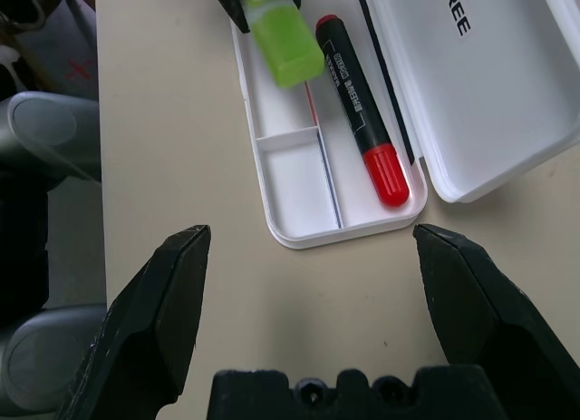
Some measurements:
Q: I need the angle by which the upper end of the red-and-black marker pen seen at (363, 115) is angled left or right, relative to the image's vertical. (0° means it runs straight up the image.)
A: 22 degrees left
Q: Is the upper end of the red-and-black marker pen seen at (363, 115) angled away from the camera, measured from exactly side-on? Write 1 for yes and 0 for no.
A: 1
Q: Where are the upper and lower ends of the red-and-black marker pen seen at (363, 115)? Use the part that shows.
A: (323, 17) and (399, 206)
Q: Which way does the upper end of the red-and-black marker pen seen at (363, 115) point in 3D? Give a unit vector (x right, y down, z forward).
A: [-0.29, -0.92, 0.26]
